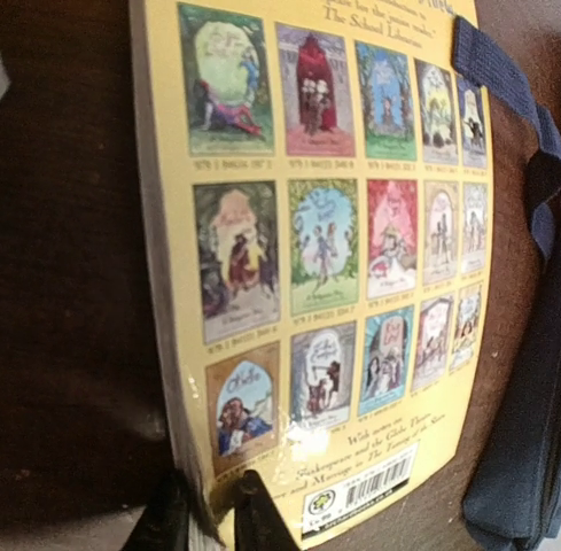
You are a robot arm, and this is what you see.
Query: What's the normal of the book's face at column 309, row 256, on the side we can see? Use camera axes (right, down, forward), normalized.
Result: [0.55, 0.18, -0.82]
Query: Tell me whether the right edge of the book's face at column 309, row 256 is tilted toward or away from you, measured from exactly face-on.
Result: Away
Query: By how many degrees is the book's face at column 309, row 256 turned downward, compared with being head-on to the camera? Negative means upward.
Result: 10
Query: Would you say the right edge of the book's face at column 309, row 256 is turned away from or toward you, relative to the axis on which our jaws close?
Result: Away
